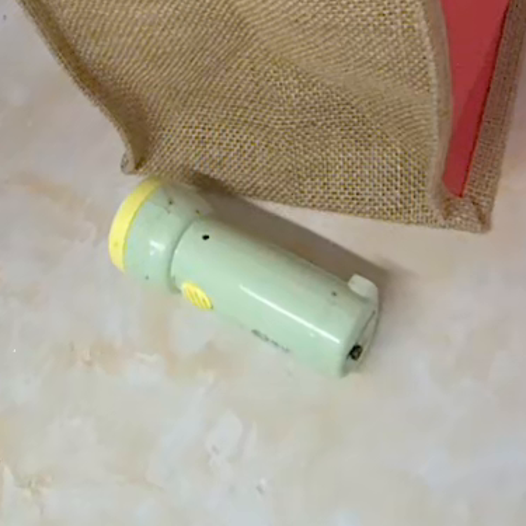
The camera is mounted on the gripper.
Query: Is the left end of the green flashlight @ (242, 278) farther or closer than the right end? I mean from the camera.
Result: farther
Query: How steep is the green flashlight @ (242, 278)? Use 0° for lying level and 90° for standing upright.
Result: 6 degrees
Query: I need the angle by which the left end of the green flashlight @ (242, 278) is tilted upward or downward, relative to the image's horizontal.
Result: upward by 28 degrees
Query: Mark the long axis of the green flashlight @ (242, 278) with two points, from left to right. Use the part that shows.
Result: (117, 211) and (369, 346)
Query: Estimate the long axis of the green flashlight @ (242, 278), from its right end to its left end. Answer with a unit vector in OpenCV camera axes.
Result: x=-0.84, y=-0.41, z=0.36
